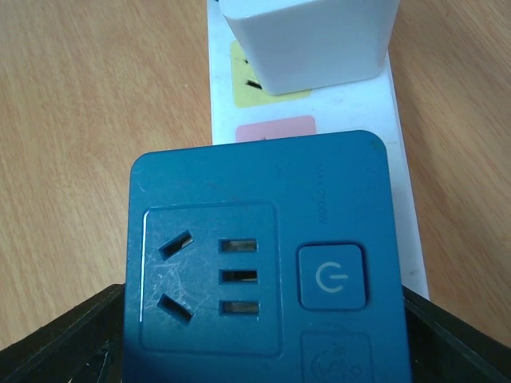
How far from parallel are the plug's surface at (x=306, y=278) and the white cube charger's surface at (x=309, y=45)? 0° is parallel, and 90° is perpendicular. 87 degrees.
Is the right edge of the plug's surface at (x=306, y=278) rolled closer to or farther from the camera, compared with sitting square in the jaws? Closer.
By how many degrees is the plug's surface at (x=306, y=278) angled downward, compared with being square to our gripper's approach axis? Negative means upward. -37
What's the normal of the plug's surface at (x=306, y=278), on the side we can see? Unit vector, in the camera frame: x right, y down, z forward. [-0.18, -0.19, -0.97]
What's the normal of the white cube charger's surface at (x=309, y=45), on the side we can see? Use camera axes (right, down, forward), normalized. [0.05, 0.99, -0.15]
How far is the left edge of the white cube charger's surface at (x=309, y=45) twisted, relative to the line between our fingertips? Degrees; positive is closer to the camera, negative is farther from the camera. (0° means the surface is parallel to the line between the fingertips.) 3
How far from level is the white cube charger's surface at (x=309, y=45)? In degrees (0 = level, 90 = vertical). 89 degrees.
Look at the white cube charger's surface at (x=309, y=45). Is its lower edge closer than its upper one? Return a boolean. False
